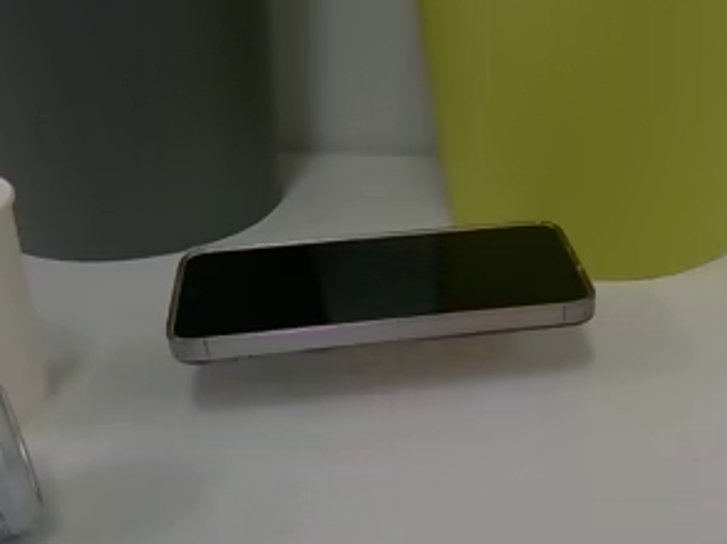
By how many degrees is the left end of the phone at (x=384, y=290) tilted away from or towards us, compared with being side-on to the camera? towards us by 2°
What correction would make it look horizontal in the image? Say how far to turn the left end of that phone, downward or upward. turn it upward by 6°
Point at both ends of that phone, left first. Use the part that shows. (x=164, y=314) and (x=592, y=269)
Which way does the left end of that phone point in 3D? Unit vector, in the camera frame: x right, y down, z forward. [-0.99, 0.12, -0.02]
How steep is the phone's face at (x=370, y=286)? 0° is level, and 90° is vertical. 1°
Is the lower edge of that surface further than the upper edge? no
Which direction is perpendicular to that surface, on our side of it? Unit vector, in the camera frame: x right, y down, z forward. [-0.10, -0.90, -0.43]
